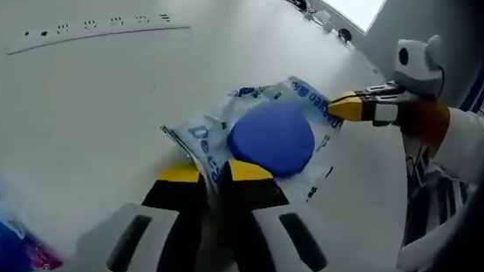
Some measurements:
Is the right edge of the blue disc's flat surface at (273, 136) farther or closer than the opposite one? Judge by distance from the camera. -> farther
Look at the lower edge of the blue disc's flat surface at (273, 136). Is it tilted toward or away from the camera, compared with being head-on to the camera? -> toward
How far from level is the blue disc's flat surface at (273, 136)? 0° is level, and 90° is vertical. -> 2 degrees
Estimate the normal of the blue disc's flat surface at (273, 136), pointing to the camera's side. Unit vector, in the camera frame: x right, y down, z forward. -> (0.42, -0.49, -0.76)
